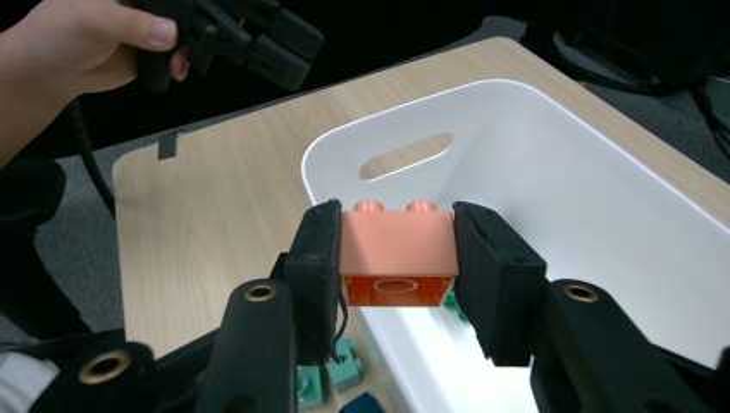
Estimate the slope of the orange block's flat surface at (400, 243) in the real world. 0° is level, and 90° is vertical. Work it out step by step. Normal (right, down, forward): x=0.00, y=-0.46, z=-0.89
Up: x=-0.04, y=-0.62, z=-0.79
Result: 11°
